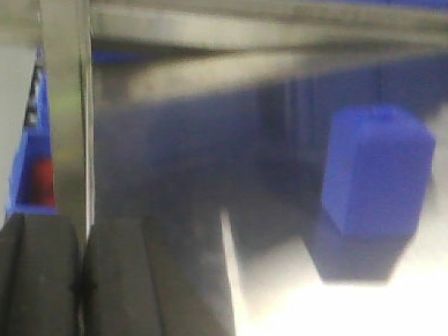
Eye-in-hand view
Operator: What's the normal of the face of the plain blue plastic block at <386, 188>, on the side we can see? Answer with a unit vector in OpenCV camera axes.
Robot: x=0.17, y=0.46, z=-0.87
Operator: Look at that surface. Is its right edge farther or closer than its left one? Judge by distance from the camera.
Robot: Farther
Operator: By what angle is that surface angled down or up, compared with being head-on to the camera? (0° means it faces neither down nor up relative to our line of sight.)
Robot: 31 degrees down
